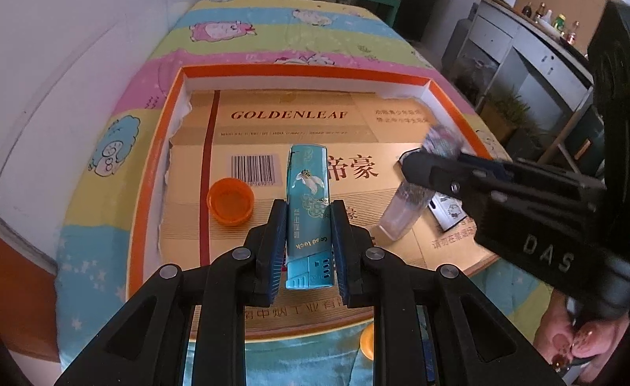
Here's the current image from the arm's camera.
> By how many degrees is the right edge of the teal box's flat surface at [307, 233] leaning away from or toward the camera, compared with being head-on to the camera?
2 degrees away
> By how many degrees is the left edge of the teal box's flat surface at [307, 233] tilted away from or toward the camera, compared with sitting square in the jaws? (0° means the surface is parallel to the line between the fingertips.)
2 degrees toward
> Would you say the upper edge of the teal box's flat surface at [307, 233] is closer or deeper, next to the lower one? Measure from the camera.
deeper
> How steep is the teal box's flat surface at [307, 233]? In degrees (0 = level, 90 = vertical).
12 degrees
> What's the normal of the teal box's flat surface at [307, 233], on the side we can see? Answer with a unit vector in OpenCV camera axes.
x=0.06, y=-0.38, z=-0.92
